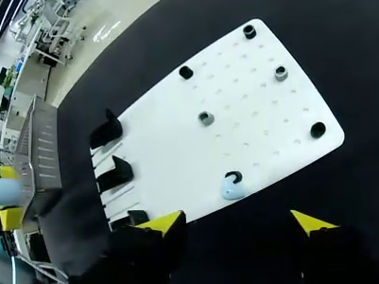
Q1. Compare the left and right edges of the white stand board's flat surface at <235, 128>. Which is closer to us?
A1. Right.

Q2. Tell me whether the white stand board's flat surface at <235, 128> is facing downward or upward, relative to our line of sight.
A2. Up.

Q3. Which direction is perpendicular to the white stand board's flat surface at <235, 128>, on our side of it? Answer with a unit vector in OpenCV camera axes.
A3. (-0.52, -0.15, -0.84)

